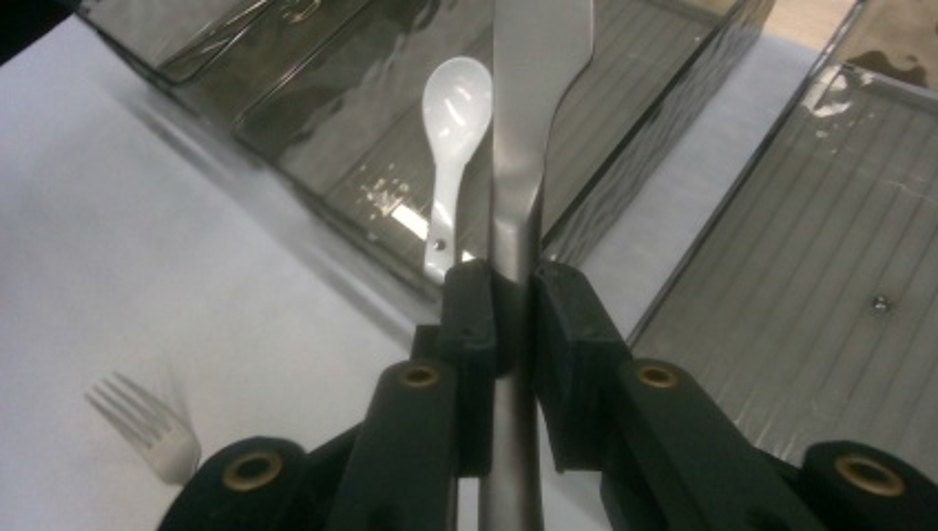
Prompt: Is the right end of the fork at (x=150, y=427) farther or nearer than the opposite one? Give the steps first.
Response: Ends: right (x=196, y=472); left (x=102, y=381)
Axis, left to right (right, down, forward): x=0.83, y=0.44, z=-0.36
Result: Nearer

